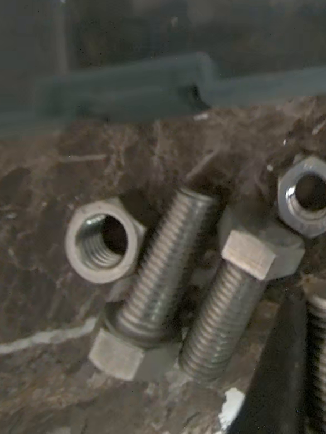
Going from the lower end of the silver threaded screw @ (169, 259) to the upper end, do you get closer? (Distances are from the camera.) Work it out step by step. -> Ends: upper (198, 191); lower (135, 340)
Axis, lower to upper (right, down, forward): x=0.35, y=-0.89, z=-0.29
Result: yes
